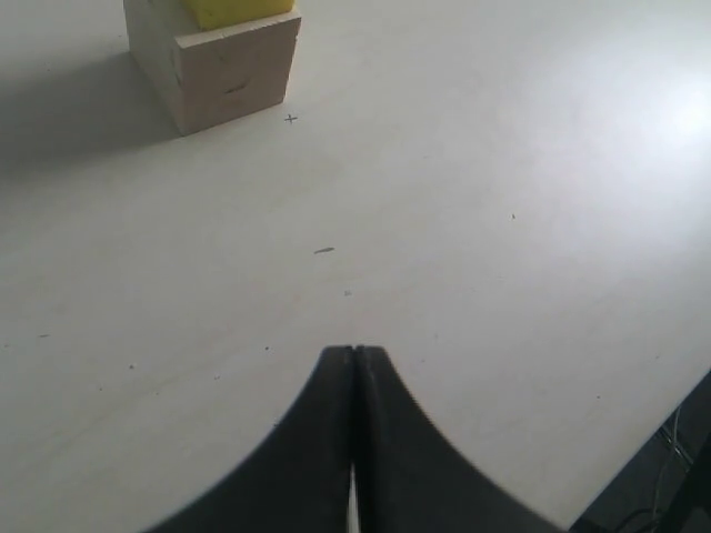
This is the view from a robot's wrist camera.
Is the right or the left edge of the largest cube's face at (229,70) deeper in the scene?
right
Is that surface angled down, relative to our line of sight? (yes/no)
yes
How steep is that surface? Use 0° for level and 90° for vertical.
89 deg
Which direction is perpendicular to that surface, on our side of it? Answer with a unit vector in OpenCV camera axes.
x=0.54, y=0.82, z=-0.19
